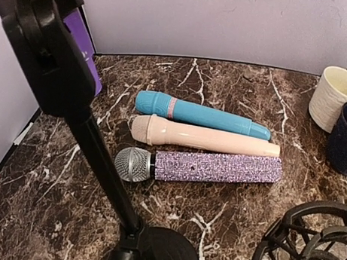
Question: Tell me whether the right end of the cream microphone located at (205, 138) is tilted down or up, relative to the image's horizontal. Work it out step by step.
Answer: Ends: right (279, 152); left (131, 127)
Result: Down.

